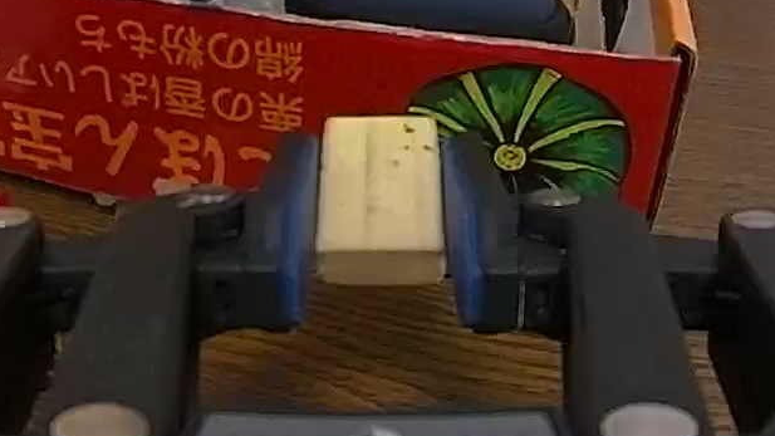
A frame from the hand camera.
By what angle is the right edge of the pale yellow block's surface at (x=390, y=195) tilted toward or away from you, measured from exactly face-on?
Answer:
toward me by 4°
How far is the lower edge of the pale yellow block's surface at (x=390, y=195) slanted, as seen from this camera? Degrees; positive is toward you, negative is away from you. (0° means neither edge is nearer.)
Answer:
37
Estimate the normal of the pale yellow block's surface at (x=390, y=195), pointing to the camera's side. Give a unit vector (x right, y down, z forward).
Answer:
[-0.05, -0.58, -0.81]
